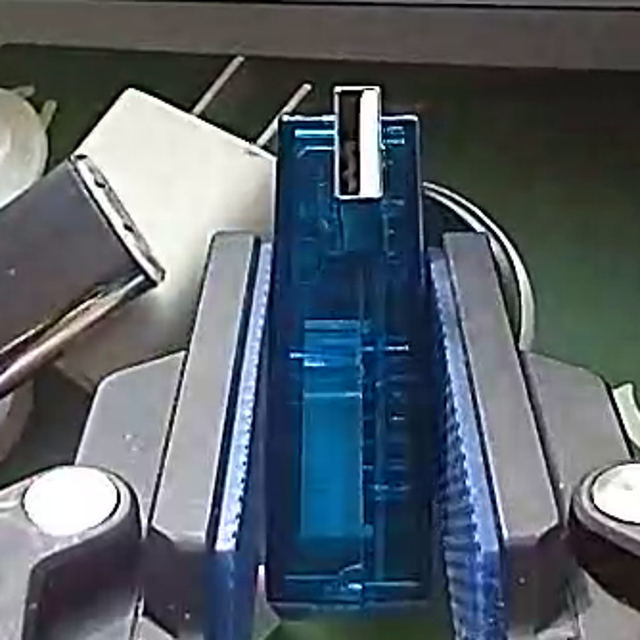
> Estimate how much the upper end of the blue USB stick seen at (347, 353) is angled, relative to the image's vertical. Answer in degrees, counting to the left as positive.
-1
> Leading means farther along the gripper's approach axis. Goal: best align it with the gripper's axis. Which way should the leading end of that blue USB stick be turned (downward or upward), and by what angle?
Turn it 44° down.
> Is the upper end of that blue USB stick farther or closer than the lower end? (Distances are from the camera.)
Farther.
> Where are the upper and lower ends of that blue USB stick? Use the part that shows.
(349, 87) and (344, 618)
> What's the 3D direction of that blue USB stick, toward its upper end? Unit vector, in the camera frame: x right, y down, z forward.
x=0.02, y=-0.97, z=0.24
